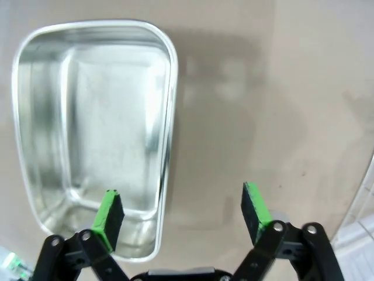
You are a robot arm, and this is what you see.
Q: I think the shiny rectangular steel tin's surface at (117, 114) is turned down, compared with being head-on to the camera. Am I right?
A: Yes.
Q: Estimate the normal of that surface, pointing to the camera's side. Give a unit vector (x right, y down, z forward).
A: (-0.07, 0.31, -0.95)
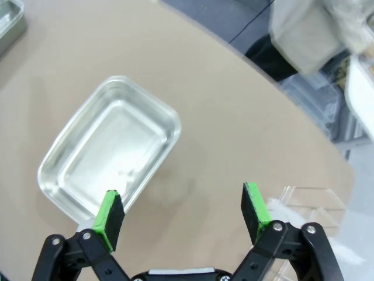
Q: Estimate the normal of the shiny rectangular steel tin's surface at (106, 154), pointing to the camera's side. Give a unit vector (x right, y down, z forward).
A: (0.24, -0.19, -0.95)
